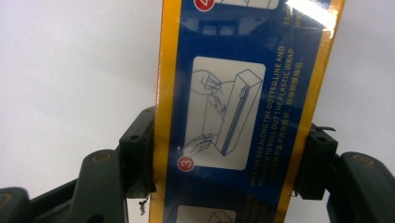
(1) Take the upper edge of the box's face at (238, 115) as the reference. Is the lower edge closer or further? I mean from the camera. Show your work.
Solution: Normal (right, down, forward): (-0.03, 0.26, -0.96)
Result: Further.
